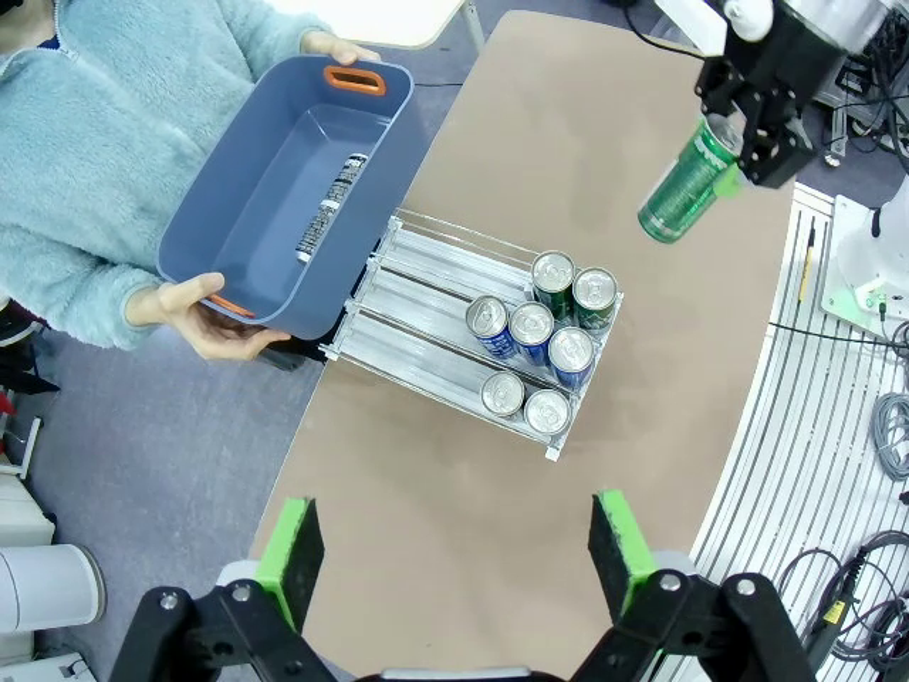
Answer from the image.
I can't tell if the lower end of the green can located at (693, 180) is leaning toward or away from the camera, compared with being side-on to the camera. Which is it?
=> away from the camera
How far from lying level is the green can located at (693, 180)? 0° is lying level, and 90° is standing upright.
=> 64 degrees
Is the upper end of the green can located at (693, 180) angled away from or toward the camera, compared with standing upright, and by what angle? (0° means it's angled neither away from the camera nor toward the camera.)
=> 24 degrees away from the camera
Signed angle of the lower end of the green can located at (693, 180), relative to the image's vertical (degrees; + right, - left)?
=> -34
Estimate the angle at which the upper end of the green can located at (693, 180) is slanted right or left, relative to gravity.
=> 13 degrees right
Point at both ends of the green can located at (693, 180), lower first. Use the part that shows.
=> (653, 237) and (731, 122)
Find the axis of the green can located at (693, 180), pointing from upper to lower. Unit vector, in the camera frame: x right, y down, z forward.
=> x=-0.15, y=0.47, z=0.87
